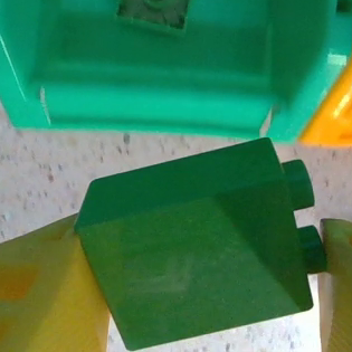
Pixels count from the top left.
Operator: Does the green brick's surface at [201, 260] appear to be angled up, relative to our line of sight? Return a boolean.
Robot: False
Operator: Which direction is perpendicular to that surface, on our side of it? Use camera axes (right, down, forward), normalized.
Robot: x=-0.02, y=0.51, z=-0.86
